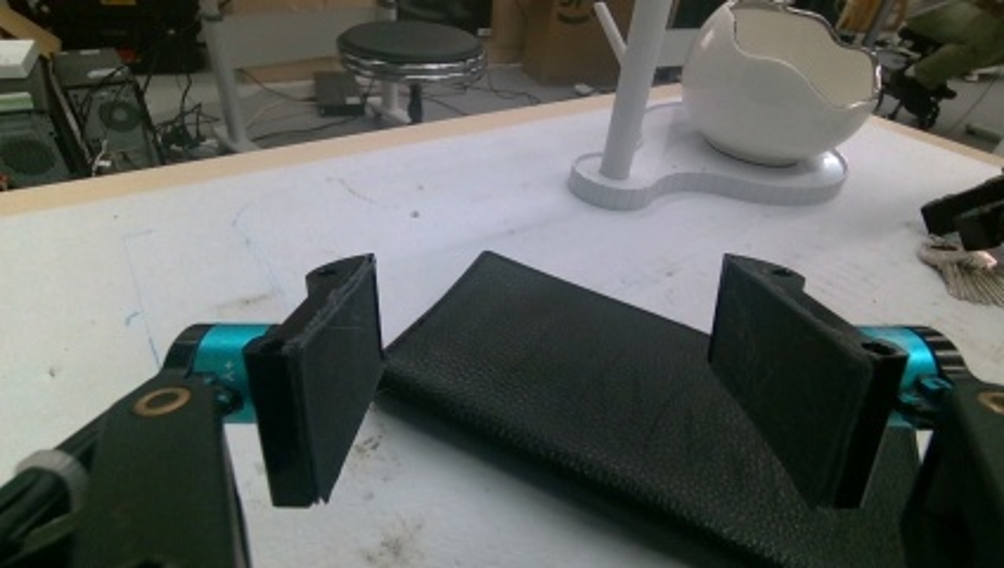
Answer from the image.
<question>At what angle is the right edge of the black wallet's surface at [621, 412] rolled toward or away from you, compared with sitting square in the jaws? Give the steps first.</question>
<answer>Normal (right, down, forward): x=0.10, y=-0.78, z=-0.62
Line between the fingertips: x=1.00, y=0.00, z=0.00
Result: away from me by 6 degrees</answer>
